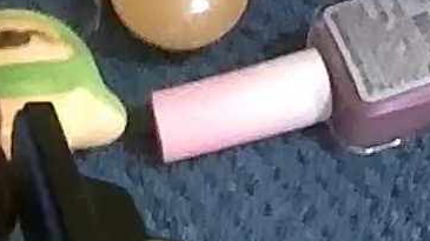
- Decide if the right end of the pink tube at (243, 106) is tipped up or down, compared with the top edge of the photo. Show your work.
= Ends: right (330, 79); left (154, 131)
Result: up
